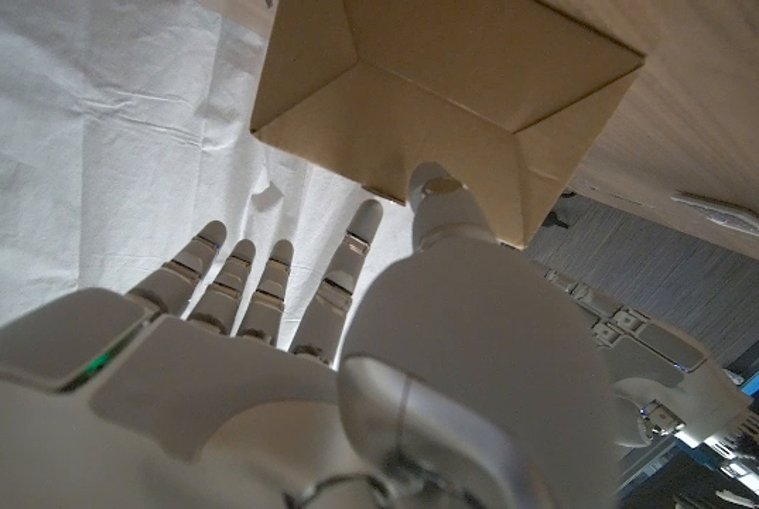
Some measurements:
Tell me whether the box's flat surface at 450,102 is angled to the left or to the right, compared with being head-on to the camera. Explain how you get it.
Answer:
Normal (right, down, forward): [0.20, 0.37, -0.91]
Result: To the right.
